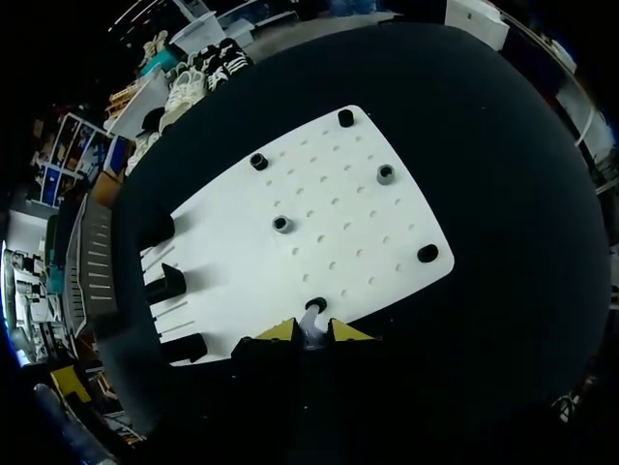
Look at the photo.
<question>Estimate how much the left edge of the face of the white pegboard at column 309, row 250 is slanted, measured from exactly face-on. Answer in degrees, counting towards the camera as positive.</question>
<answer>-15</answer>
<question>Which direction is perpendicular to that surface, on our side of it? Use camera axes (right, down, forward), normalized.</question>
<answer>(-0.25, -0.17, -0.95)</answer>
